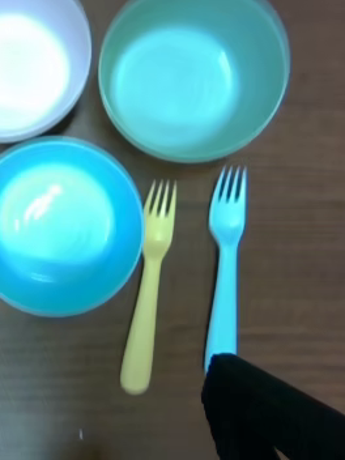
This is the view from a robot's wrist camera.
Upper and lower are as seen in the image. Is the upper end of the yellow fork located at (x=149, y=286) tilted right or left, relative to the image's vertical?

right

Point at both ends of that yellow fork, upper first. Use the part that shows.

(x=165, y=182) and (x=132, y=394)

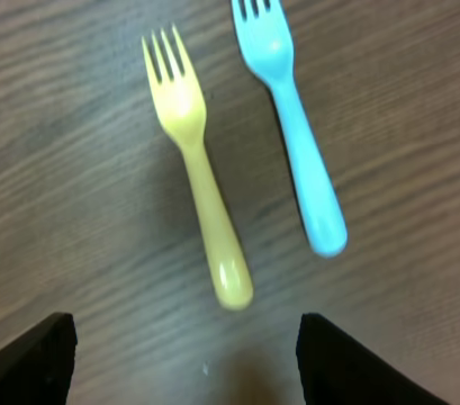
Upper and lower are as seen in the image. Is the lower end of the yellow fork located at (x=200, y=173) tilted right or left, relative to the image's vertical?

right

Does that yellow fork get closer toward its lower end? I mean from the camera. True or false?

false

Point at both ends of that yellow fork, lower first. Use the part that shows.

(x=239, y=309) and (x=158, y=31)

